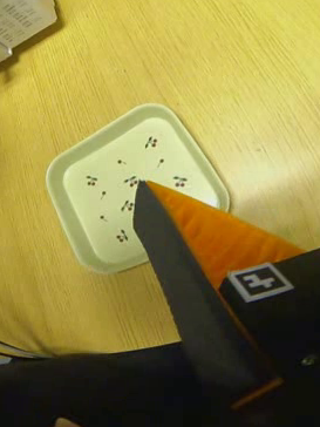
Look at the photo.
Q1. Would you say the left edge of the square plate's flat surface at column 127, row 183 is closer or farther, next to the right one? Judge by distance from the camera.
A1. farther

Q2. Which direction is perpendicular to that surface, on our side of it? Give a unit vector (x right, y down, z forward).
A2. (-0.29, -0.03, -0.96)

